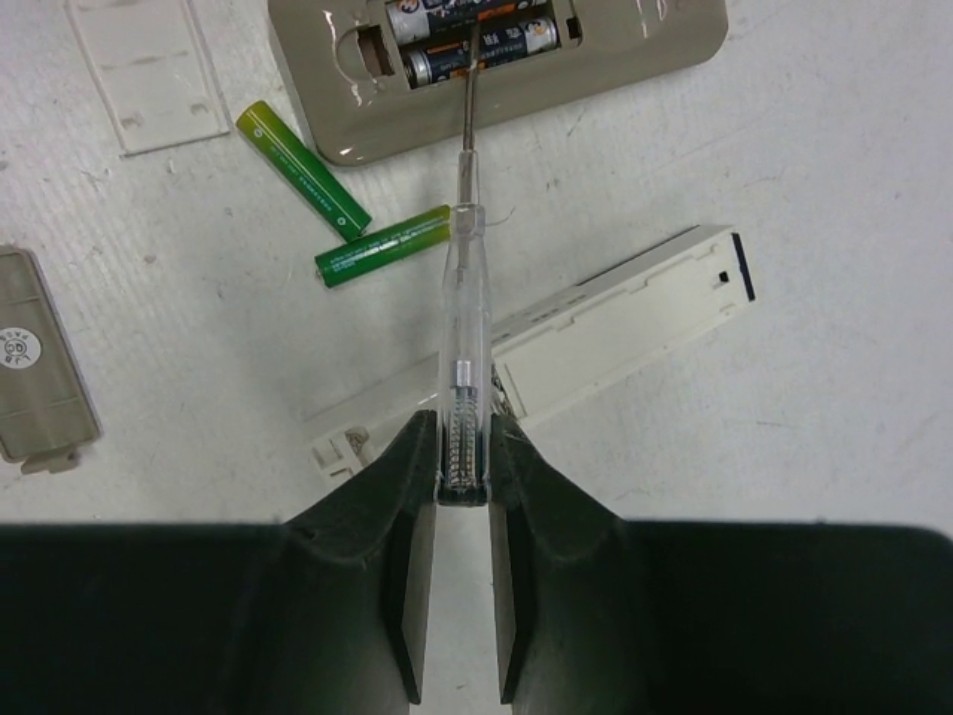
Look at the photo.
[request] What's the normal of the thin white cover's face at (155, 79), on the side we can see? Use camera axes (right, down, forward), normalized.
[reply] (0.31, 0.18, -0.93)
